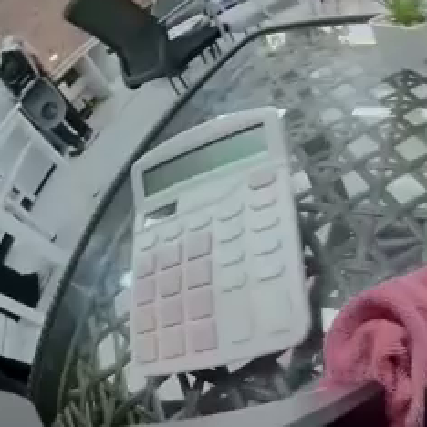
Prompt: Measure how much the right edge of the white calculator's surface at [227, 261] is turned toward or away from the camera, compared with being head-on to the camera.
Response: toward the camera by 37°

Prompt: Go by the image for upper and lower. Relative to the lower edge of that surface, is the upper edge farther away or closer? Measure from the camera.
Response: farther away

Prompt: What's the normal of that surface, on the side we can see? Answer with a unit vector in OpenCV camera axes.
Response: [-0.60, -0.39, -0.70]

